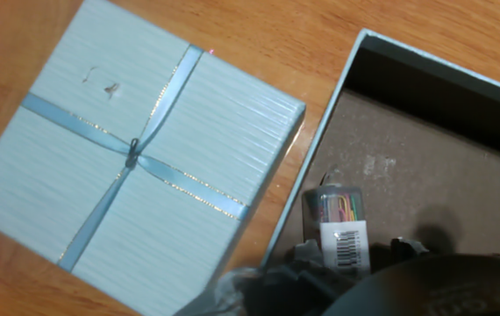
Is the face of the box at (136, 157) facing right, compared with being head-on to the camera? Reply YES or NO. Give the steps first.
Normal (right, down, forward): x=-0.11, y=-0.13, z=-0.99
Result: NO
